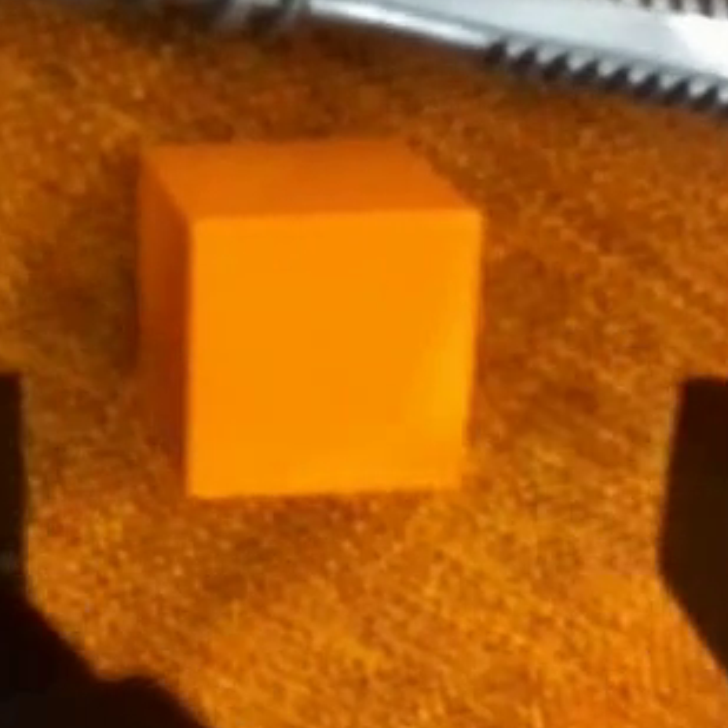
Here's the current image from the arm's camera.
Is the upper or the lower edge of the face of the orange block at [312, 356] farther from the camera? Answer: the lower edge
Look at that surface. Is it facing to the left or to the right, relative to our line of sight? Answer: right
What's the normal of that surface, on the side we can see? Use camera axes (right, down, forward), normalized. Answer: (0.24, 0.40, -0.89)
